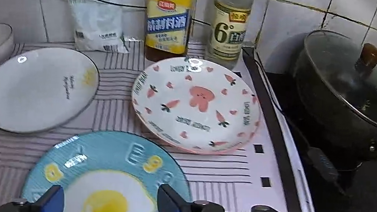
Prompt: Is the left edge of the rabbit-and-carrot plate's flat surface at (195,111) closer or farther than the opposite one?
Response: Closer.

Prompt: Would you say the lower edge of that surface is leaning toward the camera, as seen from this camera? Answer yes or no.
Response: Yes.

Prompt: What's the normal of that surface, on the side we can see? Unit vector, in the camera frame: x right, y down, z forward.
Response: [0.16, -0.69, -0.71]

